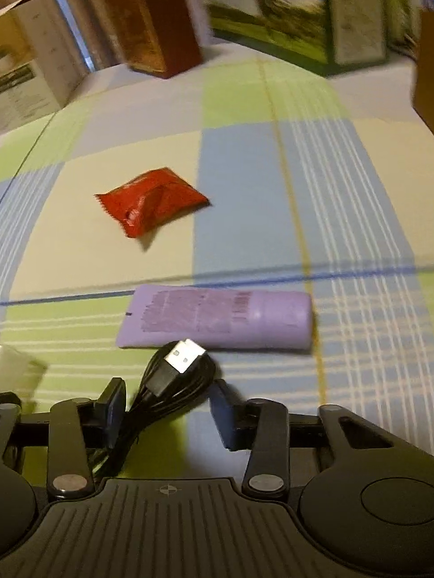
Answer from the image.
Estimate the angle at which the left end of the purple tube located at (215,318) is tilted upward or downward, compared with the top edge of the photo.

3 degrees upward

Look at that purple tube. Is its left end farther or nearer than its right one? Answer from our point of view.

Farther

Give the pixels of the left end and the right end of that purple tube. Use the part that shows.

(117,312) and (313,324)

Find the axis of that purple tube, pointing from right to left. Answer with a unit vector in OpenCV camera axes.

(-0.91, -0.01, 0.42)

